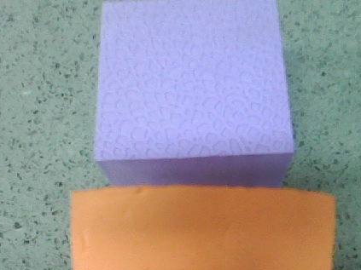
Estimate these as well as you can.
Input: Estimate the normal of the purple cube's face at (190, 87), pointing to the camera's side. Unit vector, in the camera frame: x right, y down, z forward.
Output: (-0.10, -0.47, -0.88)
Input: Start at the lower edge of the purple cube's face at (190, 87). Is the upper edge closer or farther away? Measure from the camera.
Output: farther away
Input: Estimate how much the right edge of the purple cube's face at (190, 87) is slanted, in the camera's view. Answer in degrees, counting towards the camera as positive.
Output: 5
